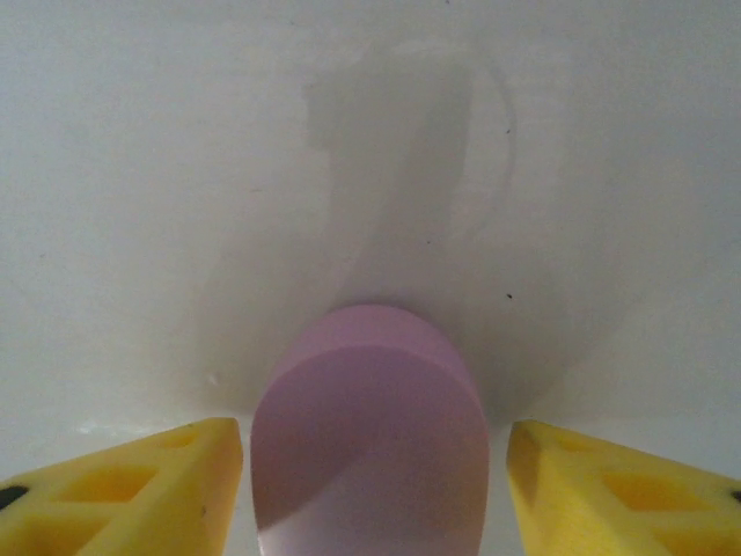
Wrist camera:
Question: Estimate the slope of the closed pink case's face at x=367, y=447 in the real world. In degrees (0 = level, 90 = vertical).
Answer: 8 deg.

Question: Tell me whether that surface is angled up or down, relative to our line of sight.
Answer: Down.

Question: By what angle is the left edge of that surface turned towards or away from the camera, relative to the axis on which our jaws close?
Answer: Towards by 1 deg.

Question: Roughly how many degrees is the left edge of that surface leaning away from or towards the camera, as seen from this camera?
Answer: 0 deg.

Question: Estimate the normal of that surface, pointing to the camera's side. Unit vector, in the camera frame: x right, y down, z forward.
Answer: (0.00, 0.18, -0.98)

